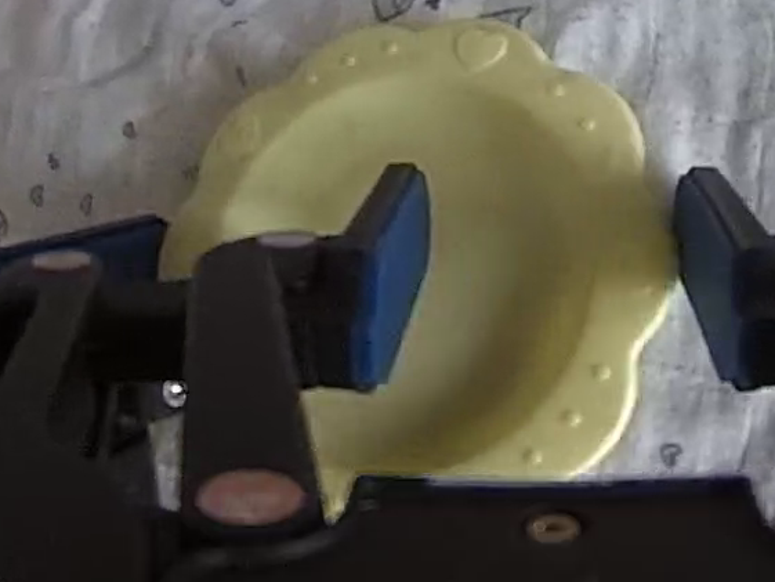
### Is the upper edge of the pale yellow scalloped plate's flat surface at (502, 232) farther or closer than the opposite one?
Farther

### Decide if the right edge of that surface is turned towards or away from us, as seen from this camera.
Towards us

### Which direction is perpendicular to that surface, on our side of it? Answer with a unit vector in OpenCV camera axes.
[-0.50, -0.19, -0.85]

